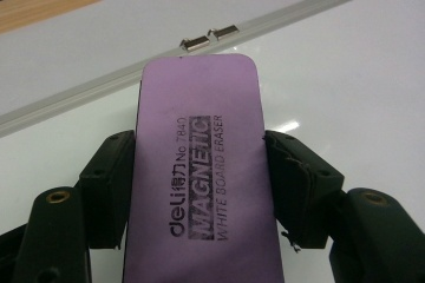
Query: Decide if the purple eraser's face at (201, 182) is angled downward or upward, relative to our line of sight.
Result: up
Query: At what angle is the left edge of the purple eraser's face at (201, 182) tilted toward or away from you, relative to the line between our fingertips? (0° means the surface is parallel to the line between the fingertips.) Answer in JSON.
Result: {"direction": "away", "degrees": 3}
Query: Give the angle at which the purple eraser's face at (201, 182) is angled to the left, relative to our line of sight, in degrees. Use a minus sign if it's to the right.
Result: -3
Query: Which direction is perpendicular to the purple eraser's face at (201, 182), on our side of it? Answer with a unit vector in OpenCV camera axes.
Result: x=0.08, y=-0.41, z=-0.91
